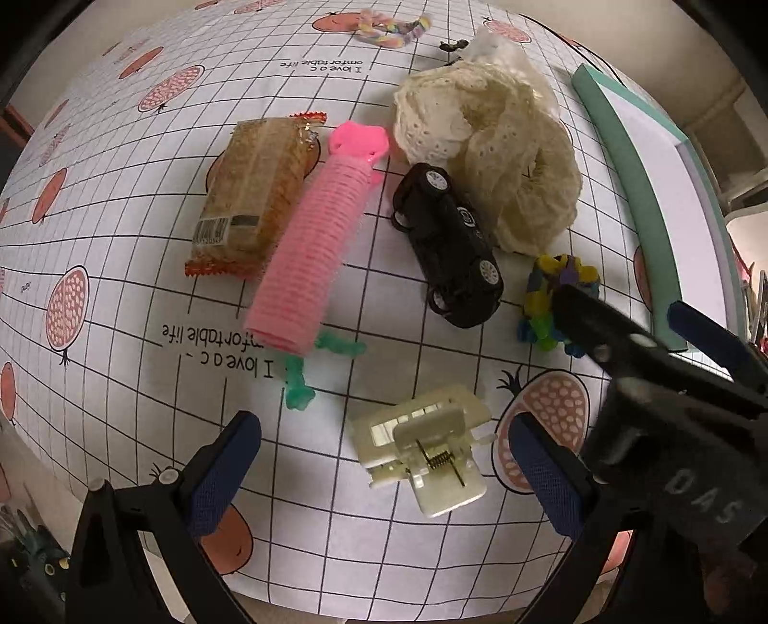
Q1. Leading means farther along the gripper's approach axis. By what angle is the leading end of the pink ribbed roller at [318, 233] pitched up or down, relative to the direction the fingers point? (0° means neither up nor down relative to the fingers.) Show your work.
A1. Ends: upper [372, 123]; lower [275, 349]
Axis, lower to upper (right, down, forward): x=0.22, y=-0.89, z=0.40
Fingers: x=-0.02, y=-0.21, z=0.98
Result: up by 54 degrees

